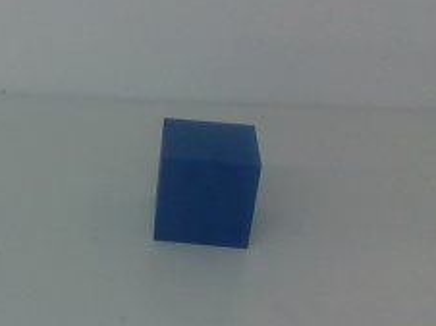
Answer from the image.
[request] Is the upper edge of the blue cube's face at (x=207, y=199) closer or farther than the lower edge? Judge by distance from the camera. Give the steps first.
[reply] Normal (right, down, forward): (0.01, 0.55, -0.83)
Result: closer
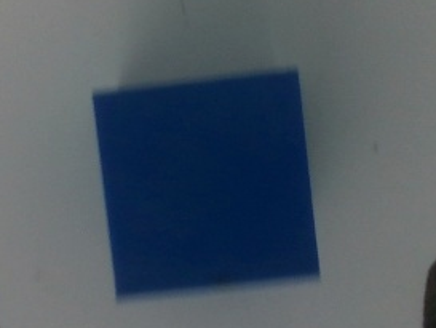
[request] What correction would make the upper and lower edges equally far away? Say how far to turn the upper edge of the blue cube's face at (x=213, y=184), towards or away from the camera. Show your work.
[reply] Normal (right, down, forward): (0.00, 0.06, -1.00)
Result: turn it 5 degrees away from the camera
